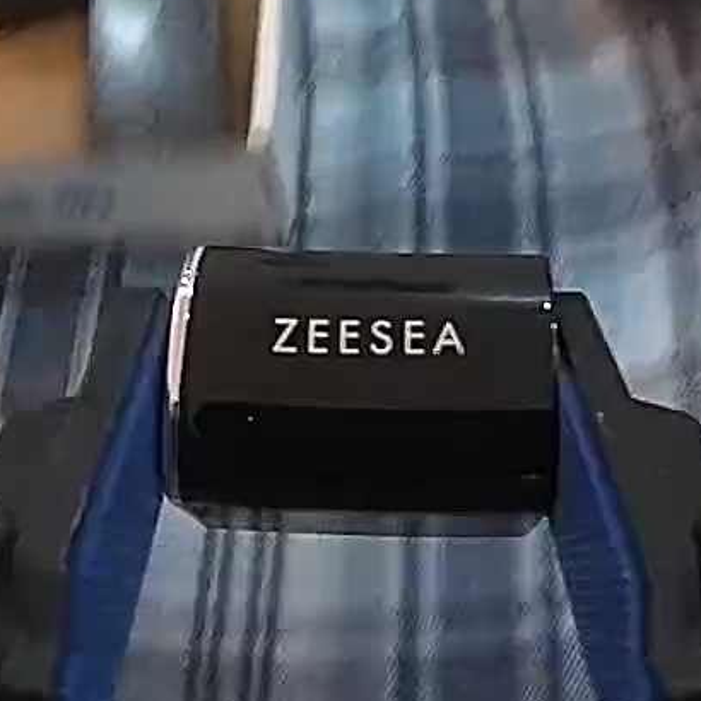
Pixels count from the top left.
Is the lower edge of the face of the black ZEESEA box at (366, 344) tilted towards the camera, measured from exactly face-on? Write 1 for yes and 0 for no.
1
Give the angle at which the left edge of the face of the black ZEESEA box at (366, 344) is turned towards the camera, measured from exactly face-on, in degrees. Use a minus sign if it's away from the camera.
-4
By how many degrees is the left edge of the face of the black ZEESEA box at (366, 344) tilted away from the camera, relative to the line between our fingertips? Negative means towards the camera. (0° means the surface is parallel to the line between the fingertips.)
5
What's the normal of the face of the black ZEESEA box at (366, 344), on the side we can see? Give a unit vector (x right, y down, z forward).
x=-0.07, y=-0.49, z=-0.87
